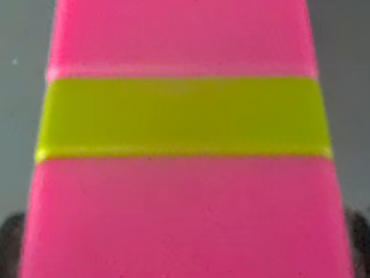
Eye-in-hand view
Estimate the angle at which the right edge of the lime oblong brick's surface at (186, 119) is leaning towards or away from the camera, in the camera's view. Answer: away by 3°
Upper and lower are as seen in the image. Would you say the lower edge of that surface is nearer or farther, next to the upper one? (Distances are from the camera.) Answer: nearer
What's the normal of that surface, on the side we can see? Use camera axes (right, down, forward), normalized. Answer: x=0.04, y=-0.62, z=-0.79
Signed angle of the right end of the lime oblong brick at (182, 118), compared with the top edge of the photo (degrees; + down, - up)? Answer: 0
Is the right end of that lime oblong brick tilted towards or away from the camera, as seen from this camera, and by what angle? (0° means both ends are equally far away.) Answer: away by 3°
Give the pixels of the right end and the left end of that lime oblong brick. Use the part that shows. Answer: (329, 117) and (37, 119)
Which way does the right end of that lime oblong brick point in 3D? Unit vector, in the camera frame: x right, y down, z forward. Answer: x=1.00, y=-0.01, z=0.06
